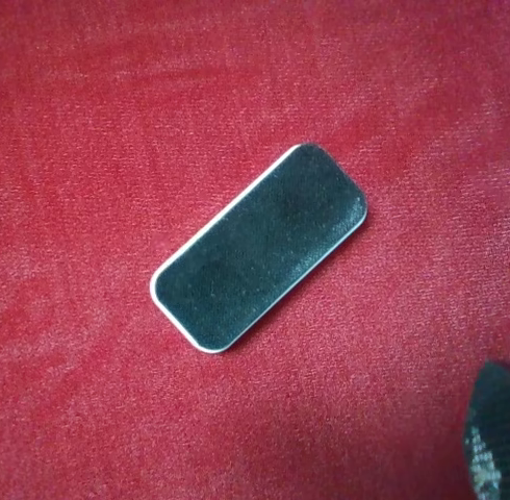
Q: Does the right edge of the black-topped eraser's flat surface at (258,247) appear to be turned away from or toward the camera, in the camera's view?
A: away
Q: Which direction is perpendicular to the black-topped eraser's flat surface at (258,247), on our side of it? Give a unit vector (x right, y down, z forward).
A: (0.14, -0.06, -0.99)
